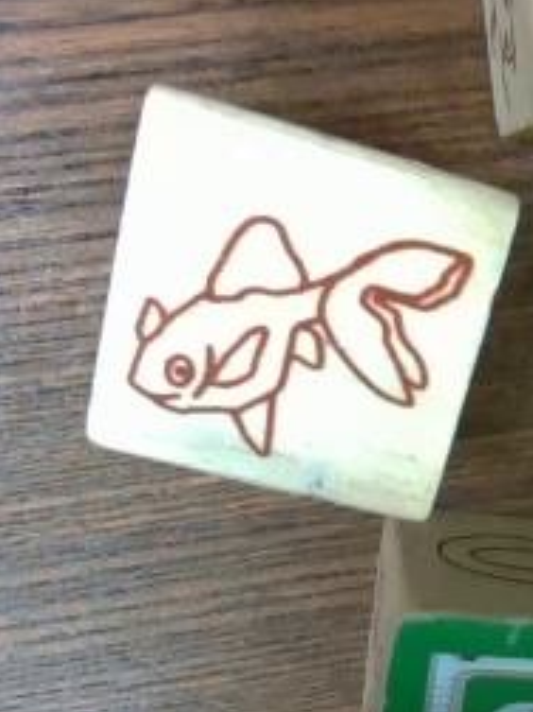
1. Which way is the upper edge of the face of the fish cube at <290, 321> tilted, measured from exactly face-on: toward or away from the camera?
toward the camera
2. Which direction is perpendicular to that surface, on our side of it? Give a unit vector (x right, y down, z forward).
[-0.11, 0.19, -0.98]
